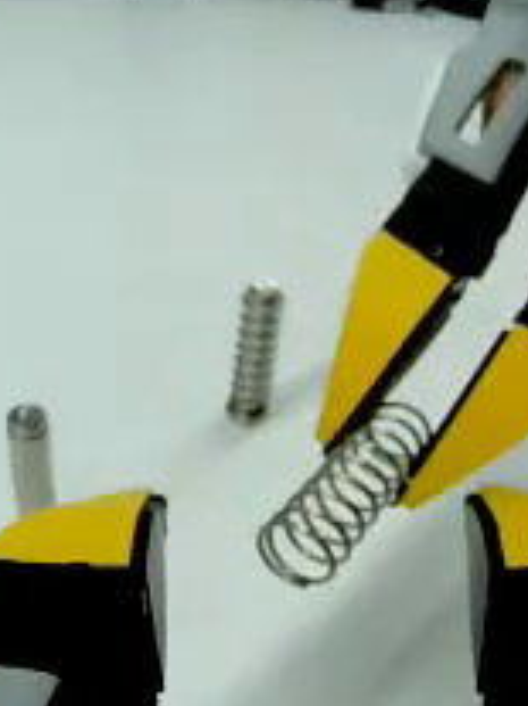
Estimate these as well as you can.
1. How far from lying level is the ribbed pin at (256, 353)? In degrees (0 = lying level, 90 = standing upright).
90°
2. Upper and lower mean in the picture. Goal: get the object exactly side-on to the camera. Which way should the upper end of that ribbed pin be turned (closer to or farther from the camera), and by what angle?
Turn it farther from the camera by 35°
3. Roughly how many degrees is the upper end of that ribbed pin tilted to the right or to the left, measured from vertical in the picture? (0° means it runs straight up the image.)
Right by 8°
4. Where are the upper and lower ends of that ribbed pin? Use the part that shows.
(266, 283) and (246, 423)
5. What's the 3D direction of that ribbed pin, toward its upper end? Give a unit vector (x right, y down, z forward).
x=0.13, y=-0.81, z=-0.57
